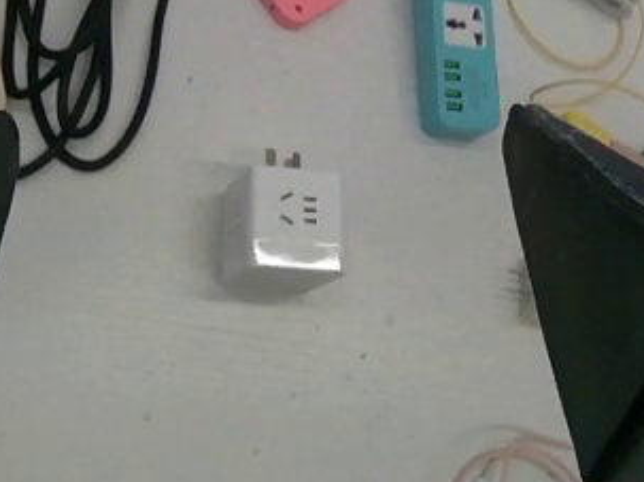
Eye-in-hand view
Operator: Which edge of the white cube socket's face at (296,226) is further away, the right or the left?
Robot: Right.
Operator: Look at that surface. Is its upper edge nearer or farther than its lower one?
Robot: Farther.
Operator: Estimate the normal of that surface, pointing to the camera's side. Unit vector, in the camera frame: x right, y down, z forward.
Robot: x=0.36, y=-0.21, z=-0.91
